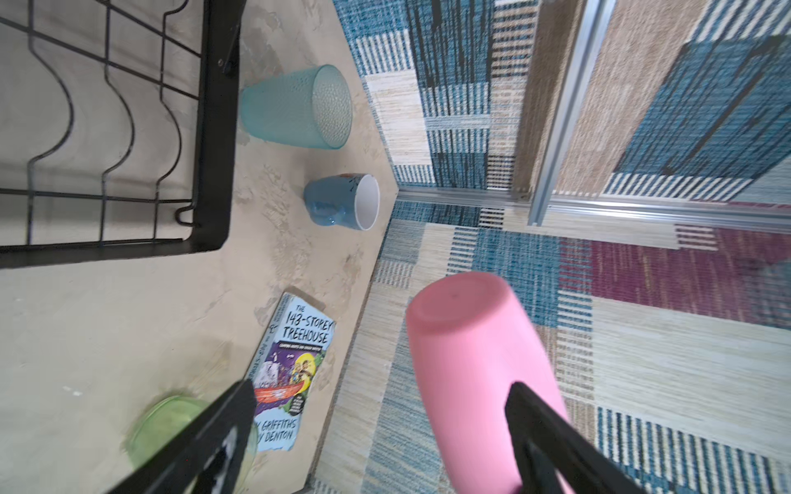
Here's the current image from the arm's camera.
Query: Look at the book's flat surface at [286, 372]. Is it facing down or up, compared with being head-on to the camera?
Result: Down
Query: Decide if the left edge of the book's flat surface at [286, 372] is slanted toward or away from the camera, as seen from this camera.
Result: Toward
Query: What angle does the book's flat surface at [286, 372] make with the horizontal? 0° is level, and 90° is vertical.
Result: 5 degrees
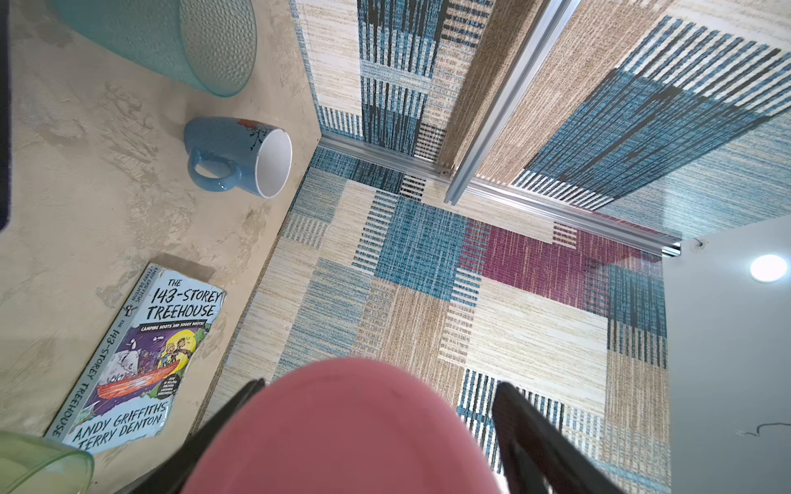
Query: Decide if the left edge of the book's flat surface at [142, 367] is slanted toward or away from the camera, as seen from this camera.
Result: Toward
